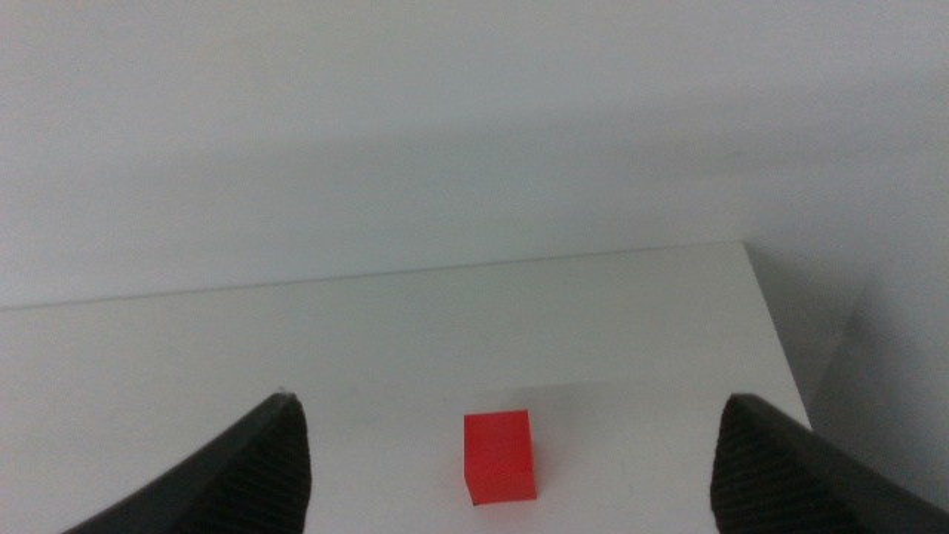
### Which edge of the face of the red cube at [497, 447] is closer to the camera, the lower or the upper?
The lower edge

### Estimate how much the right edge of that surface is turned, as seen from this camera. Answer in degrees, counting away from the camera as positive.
-5

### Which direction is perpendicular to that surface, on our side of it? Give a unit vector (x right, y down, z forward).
[-0.11, -0.66, -0.75]

